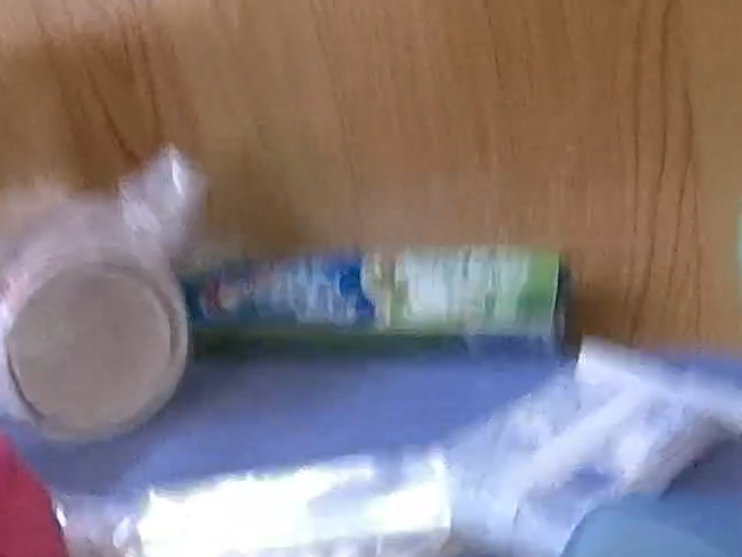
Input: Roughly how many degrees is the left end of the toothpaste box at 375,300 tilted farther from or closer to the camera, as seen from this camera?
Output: 23° farther from the camera
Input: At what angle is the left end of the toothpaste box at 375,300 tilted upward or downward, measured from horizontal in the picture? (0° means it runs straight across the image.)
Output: 1° downward
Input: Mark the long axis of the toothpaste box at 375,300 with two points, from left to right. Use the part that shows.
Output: 184,306 and 565,297
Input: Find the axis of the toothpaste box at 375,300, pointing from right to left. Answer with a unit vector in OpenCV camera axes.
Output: [-0.93, 0.04, 0.37]
